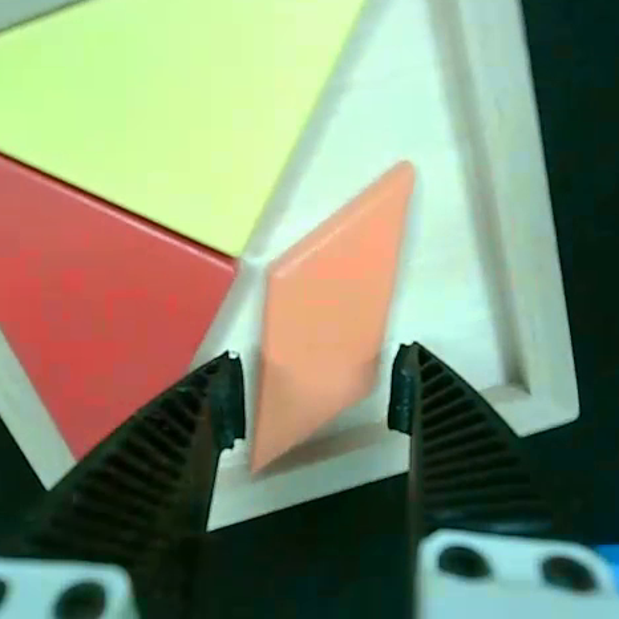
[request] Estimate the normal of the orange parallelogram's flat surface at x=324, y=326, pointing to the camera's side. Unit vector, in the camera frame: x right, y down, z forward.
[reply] [0.11, 0.40, -0.91]
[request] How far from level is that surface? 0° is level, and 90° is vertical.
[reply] 2 deg
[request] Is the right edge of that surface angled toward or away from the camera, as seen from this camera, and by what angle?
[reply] Away by 9 deg
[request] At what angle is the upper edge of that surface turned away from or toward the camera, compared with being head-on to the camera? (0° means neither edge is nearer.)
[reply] Toward by 25 deg
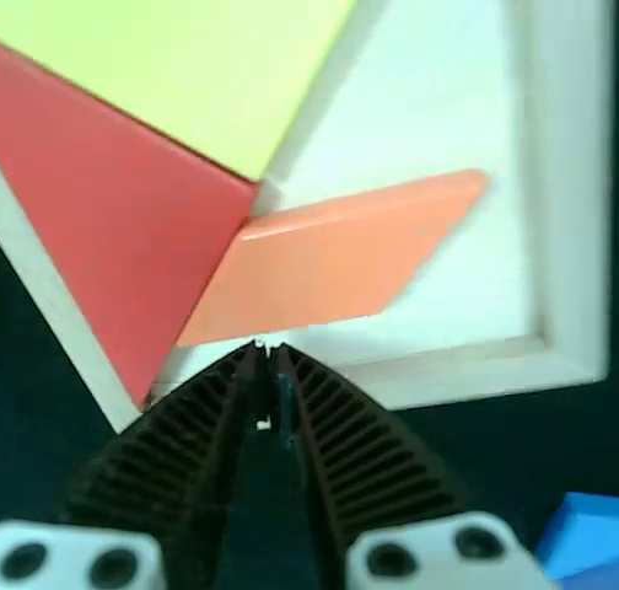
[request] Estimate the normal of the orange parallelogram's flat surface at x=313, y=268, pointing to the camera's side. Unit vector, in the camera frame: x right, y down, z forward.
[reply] [-0.10, 0.54, -0.84]
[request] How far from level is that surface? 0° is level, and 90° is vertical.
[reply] 1 deg
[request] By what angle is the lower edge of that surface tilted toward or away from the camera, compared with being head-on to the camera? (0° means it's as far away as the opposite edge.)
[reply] Away by 30 deg
